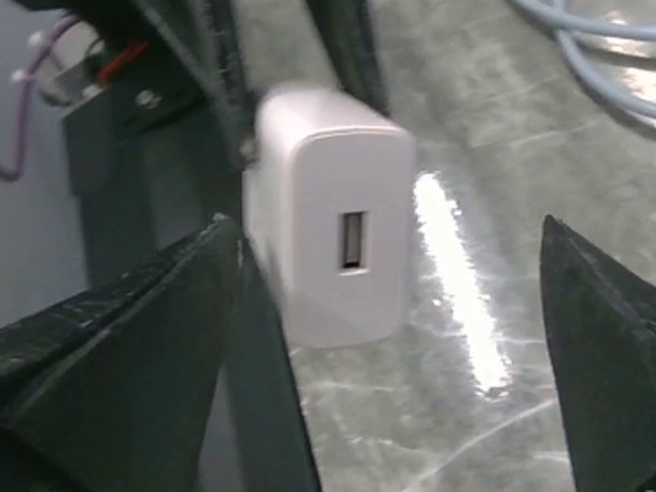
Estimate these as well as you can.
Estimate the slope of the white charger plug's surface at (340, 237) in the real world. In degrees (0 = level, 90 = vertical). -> 57 degrees
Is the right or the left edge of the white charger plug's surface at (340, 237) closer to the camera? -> left
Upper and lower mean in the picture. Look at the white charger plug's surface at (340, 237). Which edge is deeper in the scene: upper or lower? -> lower
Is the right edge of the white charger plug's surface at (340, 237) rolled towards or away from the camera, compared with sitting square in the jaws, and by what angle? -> away by 18 degrees
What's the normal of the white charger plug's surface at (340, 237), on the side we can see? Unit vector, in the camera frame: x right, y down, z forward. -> [0.20, 0.44, -0.87]
